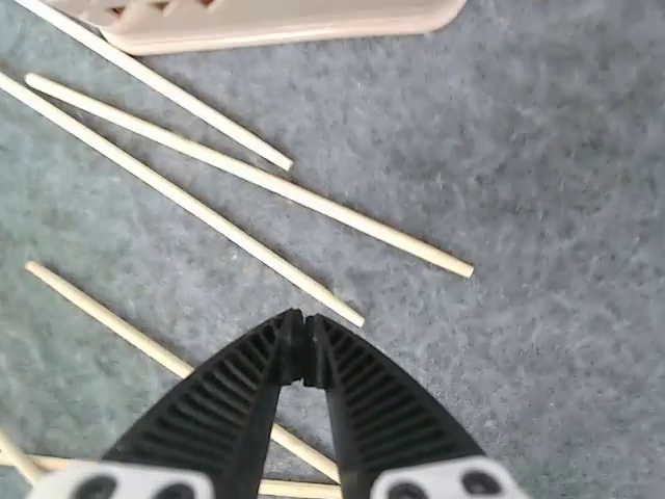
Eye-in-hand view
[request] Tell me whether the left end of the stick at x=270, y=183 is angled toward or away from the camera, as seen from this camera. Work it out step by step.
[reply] Ends: left x=25, y=76; right x=472, y=271
Axis, right to left (right, down, forward): (-0.91, -0.40, 0.12)
Result: Away.
